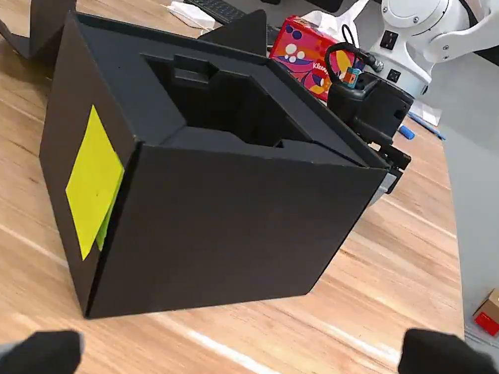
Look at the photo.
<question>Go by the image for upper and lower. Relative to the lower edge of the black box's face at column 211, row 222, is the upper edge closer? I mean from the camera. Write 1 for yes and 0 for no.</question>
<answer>1</answer>
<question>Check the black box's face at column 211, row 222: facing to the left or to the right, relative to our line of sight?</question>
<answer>right</answer>
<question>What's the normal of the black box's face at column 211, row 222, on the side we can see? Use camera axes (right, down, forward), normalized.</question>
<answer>(0.43, 0.61, -0.67)</answer>
